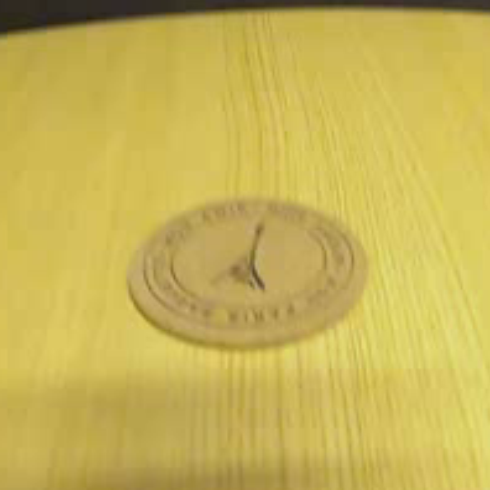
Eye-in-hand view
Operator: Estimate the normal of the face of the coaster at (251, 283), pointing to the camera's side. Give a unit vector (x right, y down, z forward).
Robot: x=-0.03, y=-0.80, z=-0.60
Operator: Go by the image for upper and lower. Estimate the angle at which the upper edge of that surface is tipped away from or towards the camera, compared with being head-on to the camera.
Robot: 50° away from the camera.
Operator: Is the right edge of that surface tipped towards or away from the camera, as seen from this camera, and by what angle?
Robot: 2° towards the camera.
